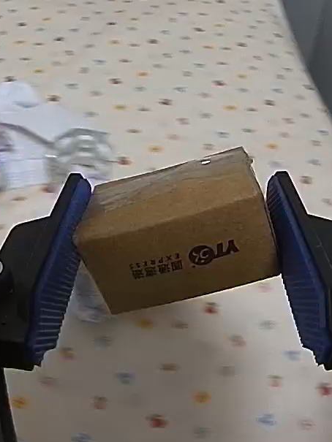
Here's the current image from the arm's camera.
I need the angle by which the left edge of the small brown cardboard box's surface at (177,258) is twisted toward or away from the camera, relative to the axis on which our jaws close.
1 deg away from the camera.
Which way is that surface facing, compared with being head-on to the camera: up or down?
Down.
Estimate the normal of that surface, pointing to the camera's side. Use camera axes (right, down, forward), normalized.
(-0.02, 0.52, -0.85)
